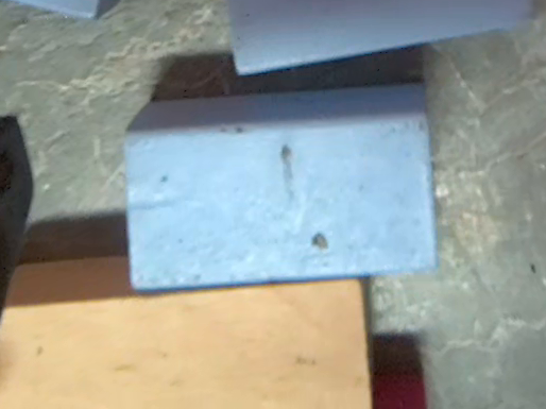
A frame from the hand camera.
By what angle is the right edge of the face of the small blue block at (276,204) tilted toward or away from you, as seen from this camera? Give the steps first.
Normal (right, down, forward): (-0.15, 0.44, -0.89)
Result: 9° toward.
